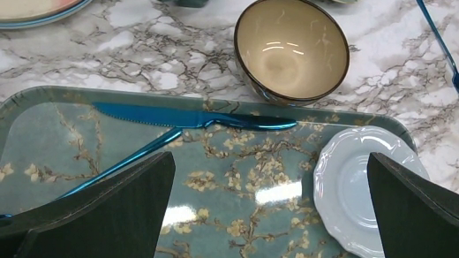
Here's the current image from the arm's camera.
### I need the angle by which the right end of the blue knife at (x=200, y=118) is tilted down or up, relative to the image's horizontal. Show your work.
Ends: right (x=296, y=125); left (x=92, y=111)
Result: 4 deg down.

